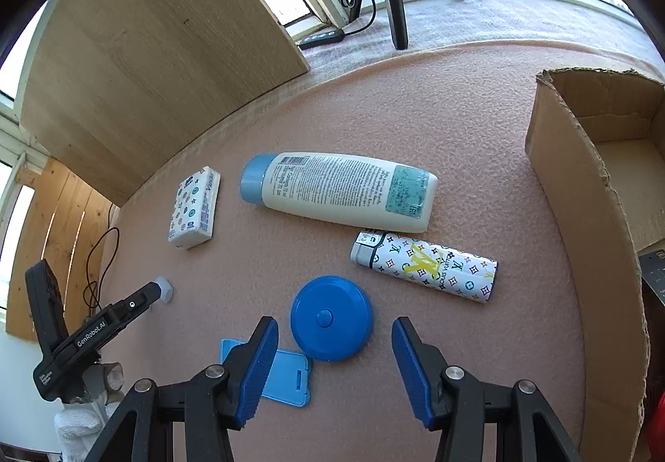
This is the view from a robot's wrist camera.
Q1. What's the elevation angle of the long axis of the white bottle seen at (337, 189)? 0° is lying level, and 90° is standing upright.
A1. 4 degrees

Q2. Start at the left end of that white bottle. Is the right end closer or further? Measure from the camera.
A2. closer

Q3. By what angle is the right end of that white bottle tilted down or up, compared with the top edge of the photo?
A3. 7 degrees down

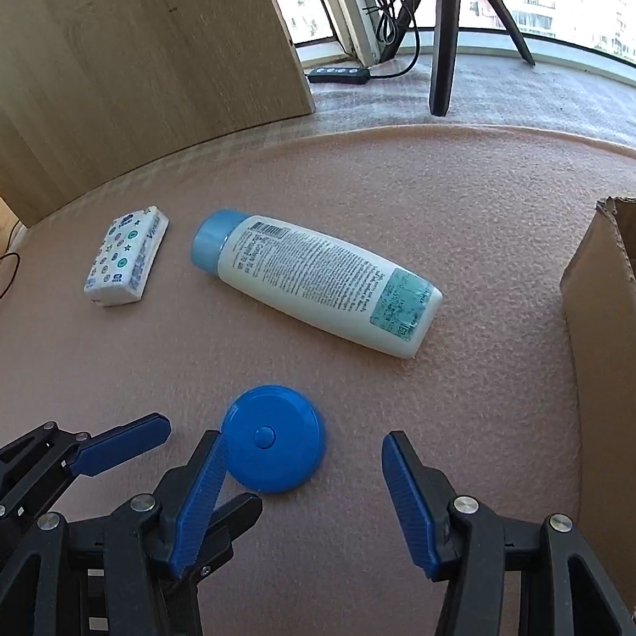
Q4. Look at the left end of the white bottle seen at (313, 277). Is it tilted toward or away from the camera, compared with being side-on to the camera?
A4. away from the camera

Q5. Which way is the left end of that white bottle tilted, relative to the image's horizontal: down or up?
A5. up

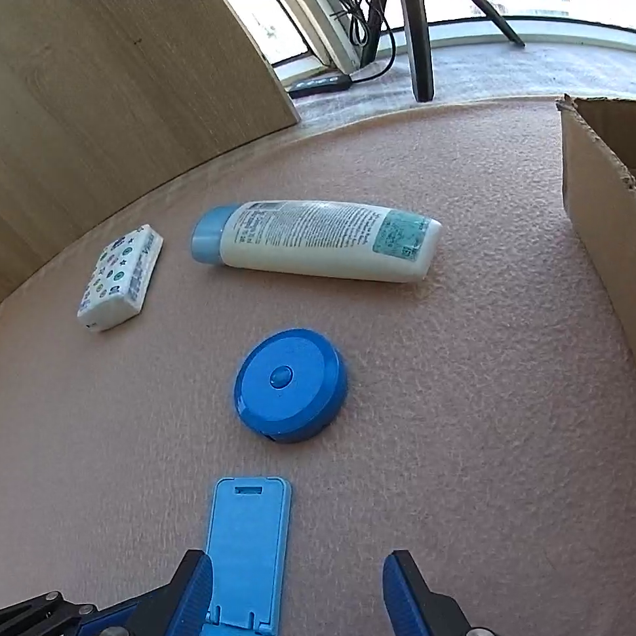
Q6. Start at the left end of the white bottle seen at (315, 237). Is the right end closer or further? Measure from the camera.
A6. closer

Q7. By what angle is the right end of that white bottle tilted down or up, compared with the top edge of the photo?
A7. 6 degrees down

